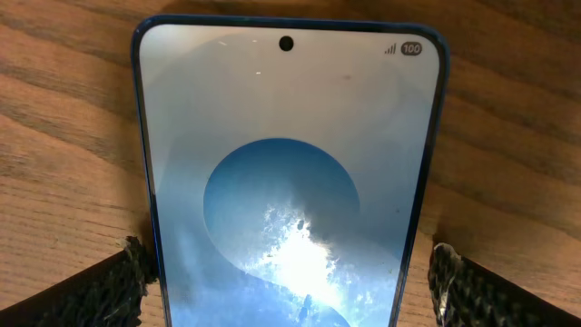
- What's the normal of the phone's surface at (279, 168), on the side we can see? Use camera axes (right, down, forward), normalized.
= [-0.03, 0.33, -0.94]
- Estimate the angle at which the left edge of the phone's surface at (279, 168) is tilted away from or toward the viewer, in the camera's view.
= Away from the viewer by 4°.
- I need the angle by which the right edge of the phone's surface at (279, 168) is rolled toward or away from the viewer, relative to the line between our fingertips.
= Toward the viewer by 1°.
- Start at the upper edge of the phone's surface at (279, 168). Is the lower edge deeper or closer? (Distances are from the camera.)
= Deeper.
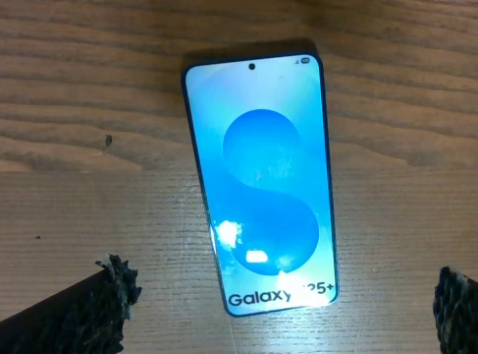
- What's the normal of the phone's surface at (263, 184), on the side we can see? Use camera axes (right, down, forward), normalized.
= [-0.06, 0.25, -0.96]
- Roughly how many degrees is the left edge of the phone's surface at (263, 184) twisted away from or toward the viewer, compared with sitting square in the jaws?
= Toward the viewer by 5°.
